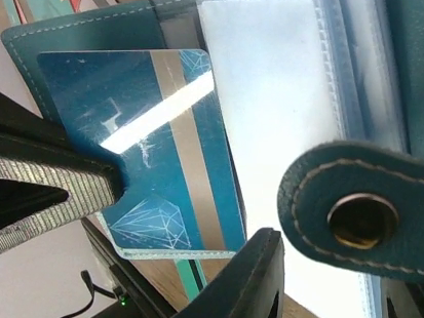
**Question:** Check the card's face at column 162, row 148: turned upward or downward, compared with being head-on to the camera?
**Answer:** downward

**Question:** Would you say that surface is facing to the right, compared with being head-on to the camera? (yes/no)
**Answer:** no

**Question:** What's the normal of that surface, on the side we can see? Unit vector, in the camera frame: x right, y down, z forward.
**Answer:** (-0.38, 0.55, -0.75)

